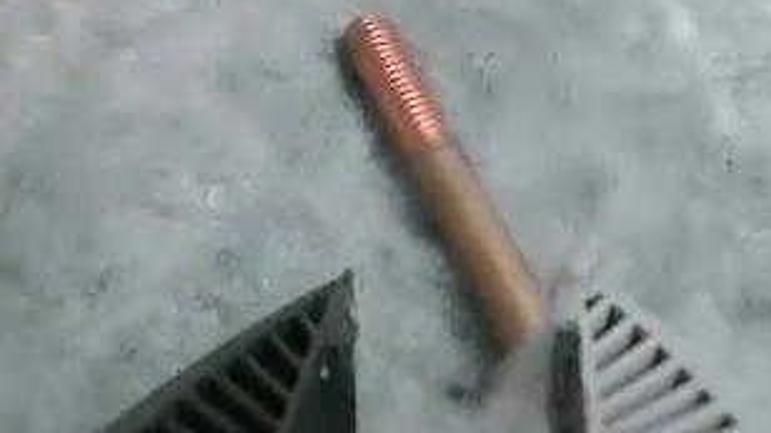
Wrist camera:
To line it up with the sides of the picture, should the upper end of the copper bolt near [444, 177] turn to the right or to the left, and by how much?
turn it 29° right
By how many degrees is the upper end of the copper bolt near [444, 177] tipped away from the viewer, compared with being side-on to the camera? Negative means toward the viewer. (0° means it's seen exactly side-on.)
18
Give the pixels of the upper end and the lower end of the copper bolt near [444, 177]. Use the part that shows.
[358, 18] and [532, 338]
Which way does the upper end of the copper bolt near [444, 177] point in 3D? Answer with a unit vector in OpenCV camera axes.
[-0.44, -0.85, 0.30]
